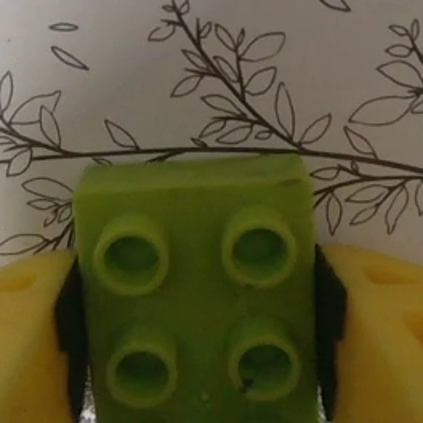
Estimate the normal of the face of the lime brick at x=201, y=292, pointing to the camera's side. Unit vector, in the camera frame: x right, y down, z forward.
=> x=0.01, y=0.38, z=-0.92
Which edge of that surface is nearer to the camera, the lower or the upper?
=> Upper.
